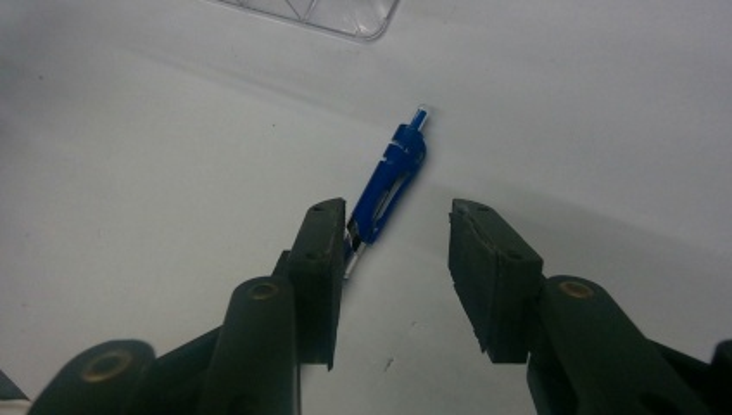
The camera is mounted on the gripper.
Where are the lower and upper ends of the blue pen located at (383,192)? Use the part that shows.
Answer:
(338,273) and (428,108)
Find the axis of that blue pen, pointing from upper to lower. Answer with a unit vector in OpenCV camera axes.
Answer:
[-0.48, 0.88, 0.08]
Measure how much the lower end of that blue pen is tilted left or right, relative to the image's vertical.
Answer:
29 degrees left
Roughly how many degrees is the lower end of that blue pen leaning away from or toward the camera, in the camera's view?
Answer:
2 degrees away
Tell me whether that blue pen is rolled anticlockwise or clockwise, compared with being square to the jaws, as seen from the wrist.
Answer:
clockwise
